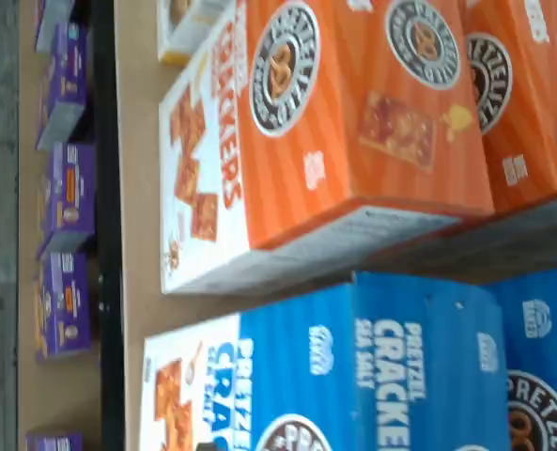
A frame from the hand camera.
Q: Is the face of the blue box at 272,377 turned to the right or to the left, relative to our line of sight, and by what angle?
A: 59° to the left
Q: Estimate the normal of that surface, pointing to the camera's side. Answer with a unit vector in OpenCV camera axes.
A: [-0.85, -0.17, -0.50]
